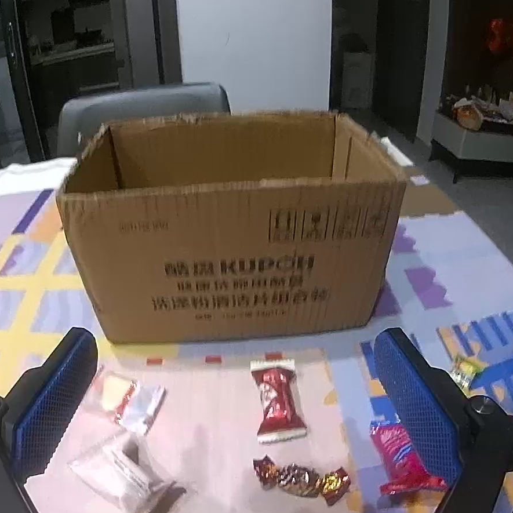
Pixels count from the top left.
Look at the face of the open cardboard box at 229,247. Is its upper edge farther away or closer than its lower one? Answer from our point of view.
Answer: closer
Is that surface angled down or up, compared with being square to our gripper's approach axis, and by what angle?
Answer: 21 degrees down
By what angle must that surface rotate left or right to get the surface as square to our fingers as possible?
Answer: turn it 3 degrees left
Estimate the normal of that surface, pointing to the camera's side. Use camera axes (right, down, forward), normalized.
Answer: x=0.09, y=0.65, z=-0.75
